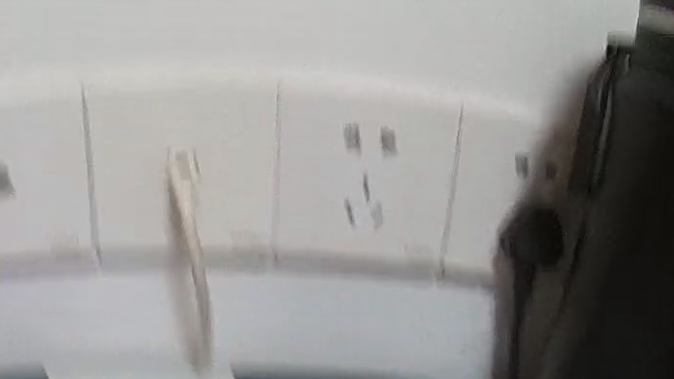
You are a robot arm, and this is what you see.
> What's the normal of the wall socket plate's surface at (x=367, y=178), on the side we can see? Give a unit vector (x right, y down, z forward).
x=0.14, y=0.18, z=-0.97
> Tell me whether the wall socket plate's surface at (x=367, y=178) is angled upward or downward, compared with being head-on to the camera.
Down.
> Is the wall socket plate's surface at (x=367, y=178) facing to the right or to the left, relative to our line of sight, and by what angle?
Right by 11°.
